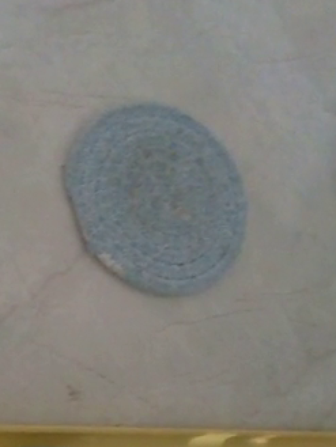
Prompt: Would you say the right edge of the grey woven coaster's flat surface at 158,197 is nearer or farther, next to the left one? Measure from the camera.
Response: farther

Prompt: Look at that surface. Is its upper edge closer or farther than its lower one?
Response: farther

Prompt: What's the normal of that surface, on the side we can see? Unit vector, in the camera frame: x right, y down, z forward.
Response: (0.52, -0.26, -0.81)

